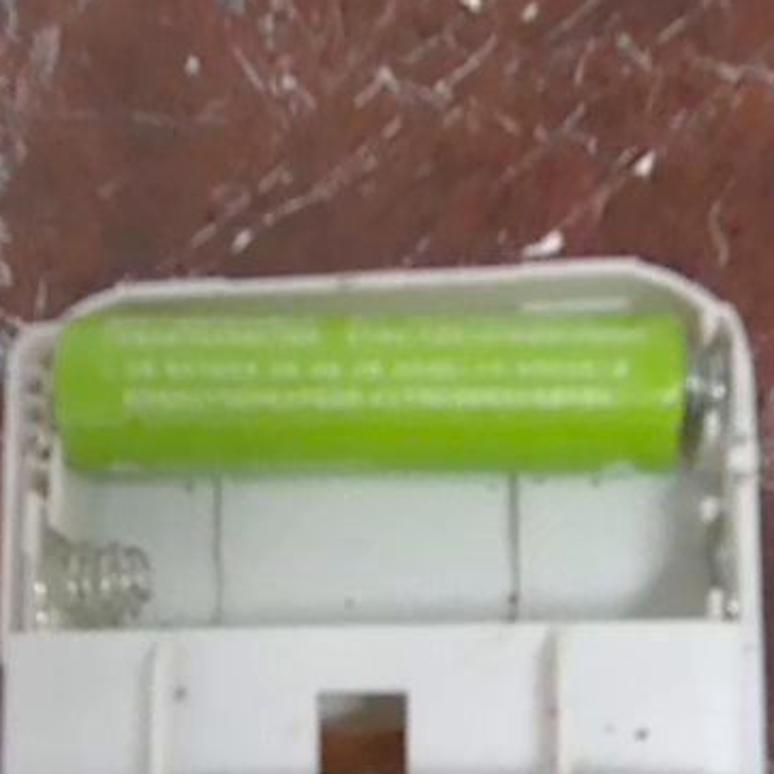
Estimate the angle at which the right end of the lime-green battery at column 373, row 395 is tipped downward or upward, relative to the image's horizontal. 0 degrees
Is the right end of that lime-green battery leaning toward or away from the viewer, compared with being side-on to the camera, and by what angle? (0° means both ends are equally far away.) toward by 6 degrees
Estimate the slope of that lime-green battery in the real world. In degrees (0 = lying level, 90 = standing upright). 3 degrees
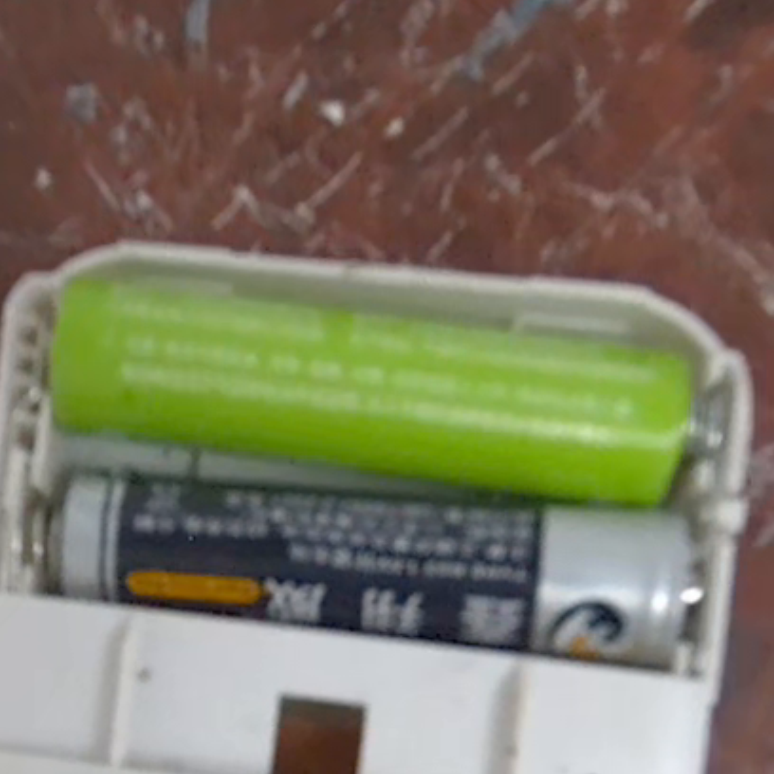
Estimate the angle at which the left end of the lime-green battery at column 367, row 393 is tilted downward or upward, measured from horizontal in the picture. up by 8 degrees
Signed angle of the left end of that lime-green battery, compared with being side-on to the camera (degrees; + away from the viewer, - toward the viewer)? 3
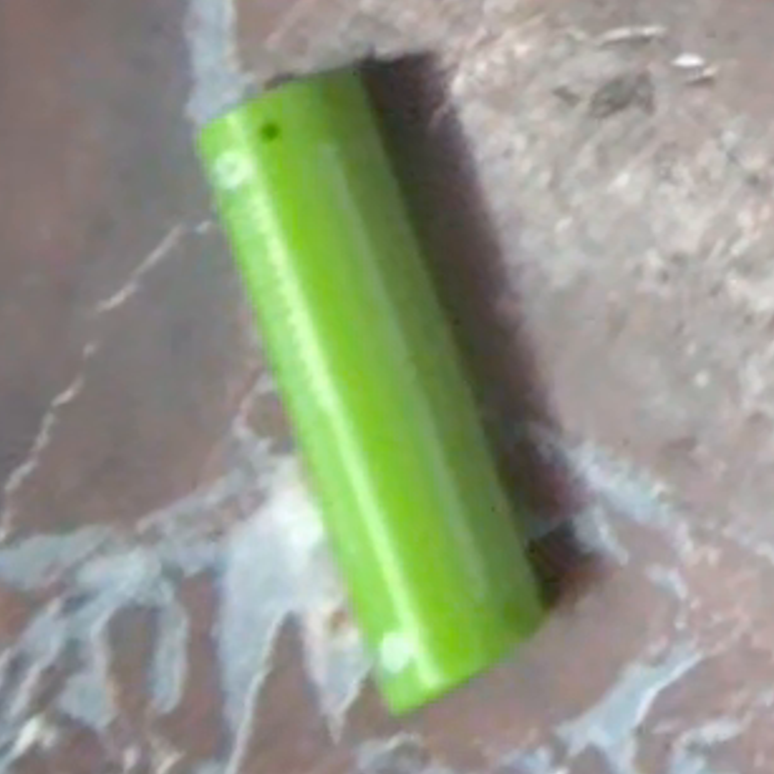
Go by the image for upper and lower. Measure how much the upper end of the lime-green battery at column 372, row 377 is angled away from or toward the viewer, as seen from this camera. away by 1 degree
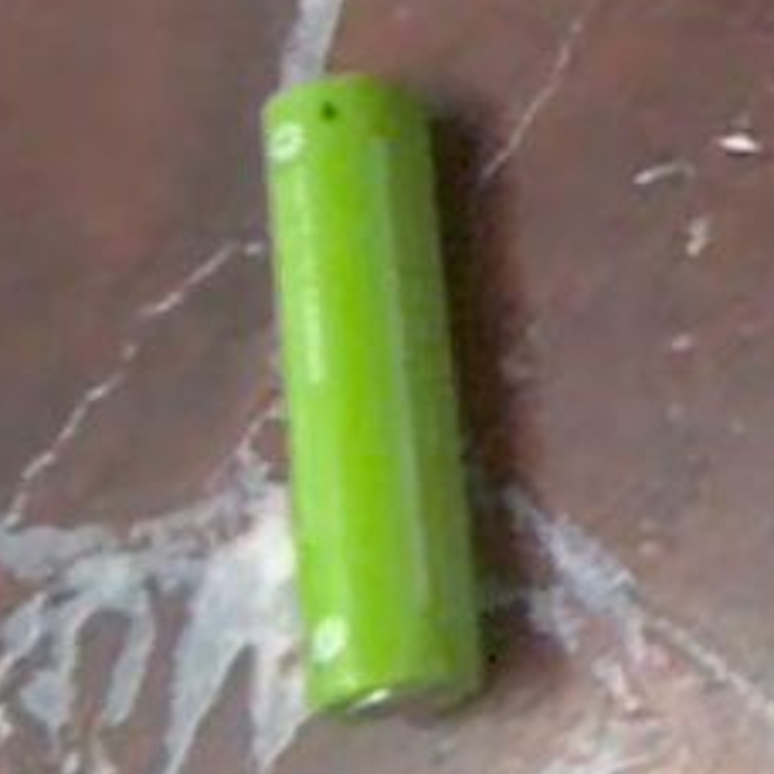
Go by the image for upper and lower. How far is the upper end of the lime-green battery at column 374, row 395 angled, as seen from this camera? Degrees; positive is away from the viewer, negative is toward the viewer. 18
